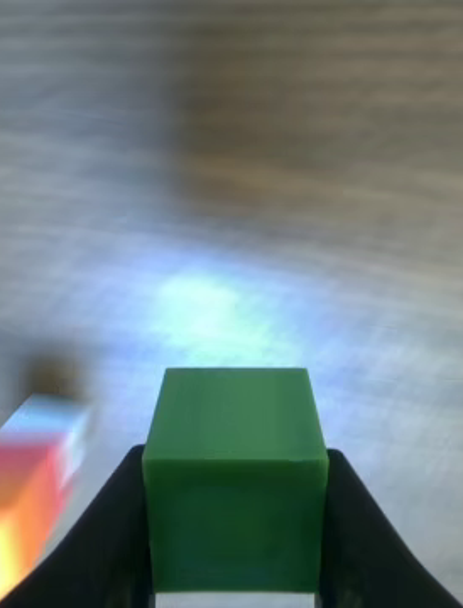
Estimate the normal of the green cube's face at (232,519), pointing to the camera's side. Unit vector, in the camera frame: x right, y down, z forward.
[-0.03, 0.29, -0.96]
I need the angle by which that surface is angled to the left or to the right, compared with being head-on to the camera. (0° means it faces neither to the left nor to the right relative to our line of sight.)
2° to the left
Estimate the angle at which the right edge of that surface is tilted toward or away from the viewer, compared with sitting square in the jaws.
1° toward the viewer
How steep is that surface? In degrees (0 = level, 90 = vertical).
1°
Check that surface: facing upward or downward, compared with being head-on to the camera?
Downward
